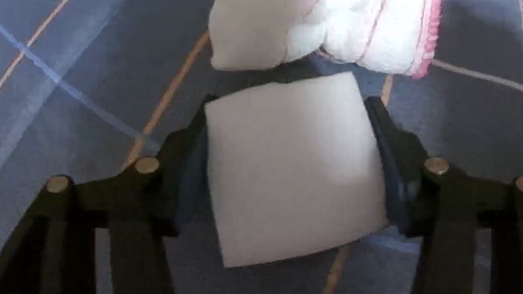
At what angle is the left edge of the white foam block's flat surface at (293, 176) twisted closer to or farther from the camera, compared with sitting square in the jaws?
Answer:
0 degrees
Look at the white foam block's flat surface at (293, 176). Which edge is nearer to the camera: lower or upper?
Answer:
the lower edge
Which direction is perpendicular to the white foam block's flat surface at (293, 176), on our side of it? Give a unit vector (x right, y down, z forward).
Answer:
(-0.07, -0.26, -0.96)
